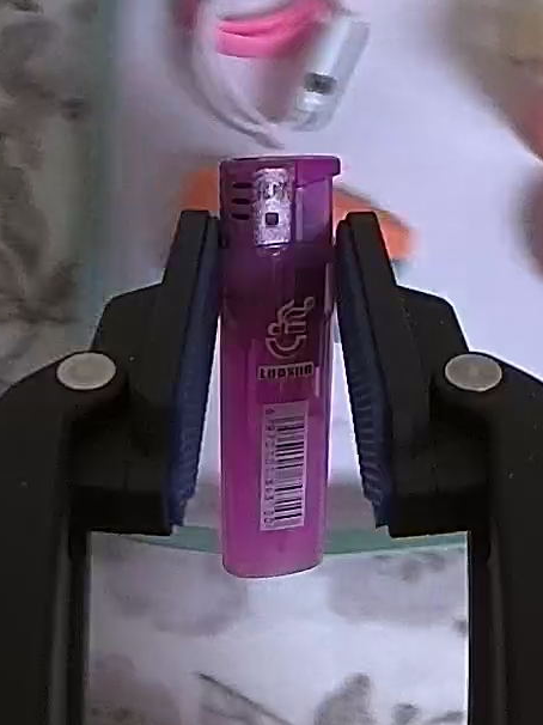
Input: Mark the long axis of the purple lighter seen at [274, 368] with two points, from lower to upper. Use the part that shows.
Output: [277, 577] and [272, 156]
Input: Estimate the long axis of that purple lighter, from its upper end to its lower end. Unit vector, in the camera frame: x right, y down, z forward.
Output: [0.01, 0.93, 0.37]
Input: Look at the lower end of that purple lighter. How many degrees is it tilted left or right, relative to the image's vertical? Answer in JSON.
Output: {"direction": "right", "degrees": 1}
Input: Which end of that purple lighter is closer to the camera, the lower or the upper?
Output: the upper end
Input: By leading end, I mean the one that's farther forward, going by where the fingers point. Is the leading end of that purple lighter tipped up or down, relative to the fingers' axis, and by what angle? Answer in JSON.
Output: {"direction": "up", "degrees": 72}
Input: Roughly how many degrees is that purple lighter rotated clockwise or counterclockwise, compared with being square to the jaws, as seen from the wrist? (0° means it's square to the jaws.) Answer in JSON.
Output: {"direction": "counterclockwise", "degrees": 1}
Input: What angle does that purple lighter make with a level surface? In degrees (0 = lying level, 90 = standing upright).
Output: 23°
